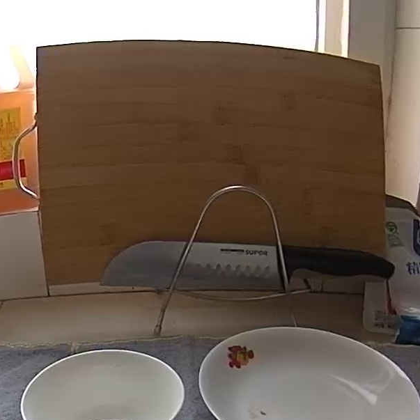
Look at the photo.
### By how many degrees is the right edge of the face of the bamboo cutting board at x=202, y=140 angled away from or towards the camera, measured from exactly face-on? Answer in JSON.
{"direction": "away", "degrees": 10}

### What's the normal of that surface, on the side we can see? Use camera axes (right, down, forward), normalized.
(0.19, -0.03, -0.98)

